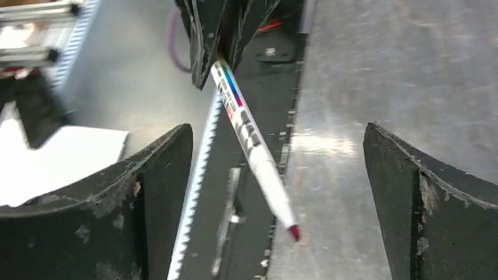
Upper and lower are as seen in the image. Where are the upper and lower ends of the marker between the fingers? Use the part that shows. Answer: <215, 58> and <296, 241>
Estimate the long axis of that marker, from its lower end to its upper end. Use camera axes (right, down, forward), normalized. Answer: [-0.29, -0.66, 0.69]
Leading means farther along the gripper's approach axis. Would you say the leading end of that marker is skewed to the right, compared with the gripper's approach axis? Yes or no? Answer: No
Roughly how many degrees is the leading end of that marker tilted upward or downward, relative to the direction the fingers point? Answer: 14° down
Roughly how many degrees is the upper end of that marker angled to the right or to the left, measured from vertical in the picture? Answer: 24° left
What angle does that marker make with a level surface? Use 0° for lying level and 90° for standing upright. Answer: 18°
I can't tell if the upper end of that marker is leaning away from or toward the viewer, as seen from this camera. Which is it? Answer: Away
